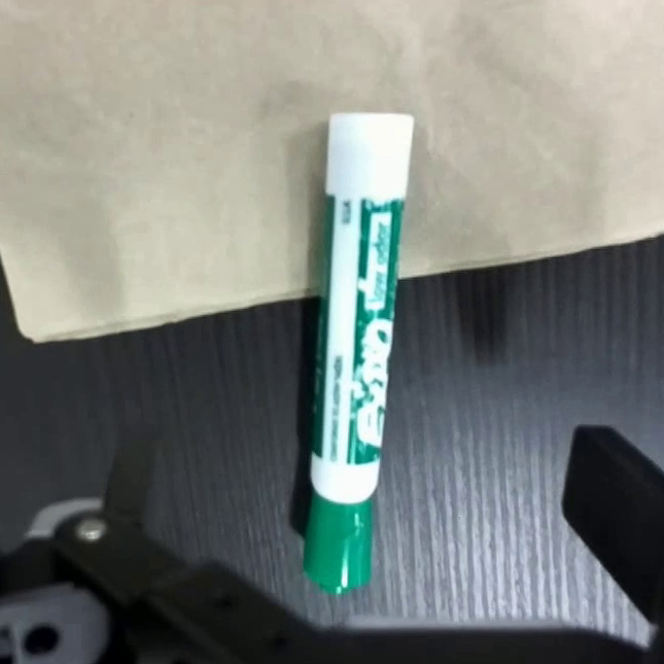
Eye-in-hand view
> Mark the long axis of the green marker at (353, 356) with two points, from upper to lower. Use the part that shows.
(370, 113) and (336, 593)
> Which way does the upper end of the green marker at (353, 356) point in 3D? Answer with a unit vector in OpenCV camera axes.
x=0.05, y=-0.96, z=-0.26
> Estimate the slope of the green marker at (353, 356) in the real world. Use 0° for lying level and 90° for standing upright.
0 deg
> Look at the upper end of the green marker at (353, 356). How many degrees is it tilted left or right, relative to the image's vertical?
Right by 4 deg
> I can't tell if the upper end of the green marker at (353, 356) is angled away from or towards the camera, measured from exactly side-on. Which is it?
Towards the camera
